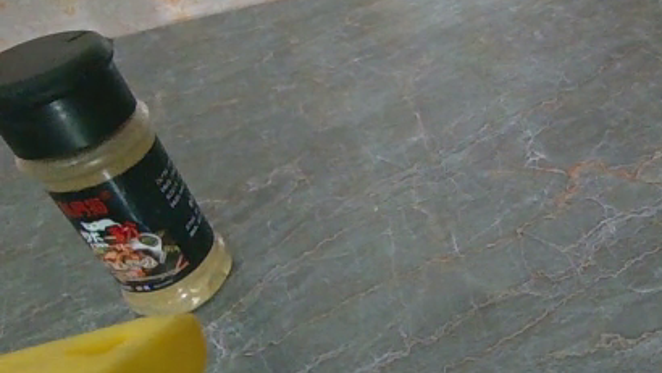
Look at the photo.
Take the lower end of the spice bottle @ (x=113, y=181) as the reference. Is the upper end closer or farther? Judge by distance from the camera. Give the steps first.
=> Ends: upper (x=19, y=44); lower (x=199, y=306)
Axis, lower to upper (right, down, forward): [-0.32, -0.74, -0.59]
Result: closer
